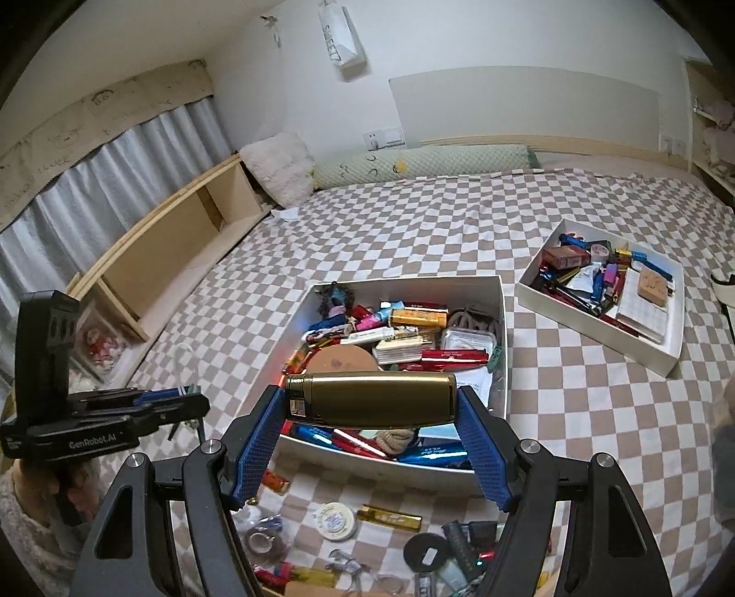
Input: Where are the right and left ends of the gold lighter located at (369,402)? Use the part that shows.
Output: (458,401) and (281,397)
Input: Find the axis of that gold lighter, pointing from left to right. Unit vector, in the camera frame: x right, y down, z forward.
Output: [0.99, -0.02, -0.12]
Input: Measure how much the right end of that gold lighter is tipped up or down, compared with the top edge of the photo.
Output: down by 1°
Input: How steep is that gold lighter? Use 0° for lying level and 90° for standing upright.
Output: 11°
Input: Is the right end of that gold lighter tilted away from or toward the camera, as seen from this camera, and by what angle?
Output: toward the camera by 7°
